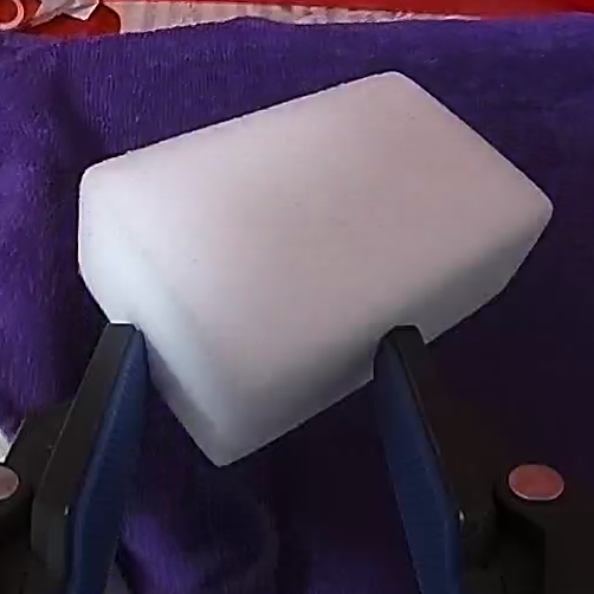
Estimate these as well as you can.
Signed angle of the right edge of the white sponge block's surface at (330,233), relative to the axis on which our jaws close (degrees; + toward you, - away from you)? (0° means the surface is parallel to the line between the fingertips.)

-9

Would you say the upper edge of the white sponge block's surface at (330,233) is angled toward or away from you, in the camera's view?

away

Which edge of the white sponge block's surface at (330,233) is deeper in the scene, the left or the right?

right

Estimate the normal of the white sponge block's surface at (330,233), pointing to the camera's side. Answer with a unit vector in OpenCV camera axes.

[0.21, -0.56, -0.80]

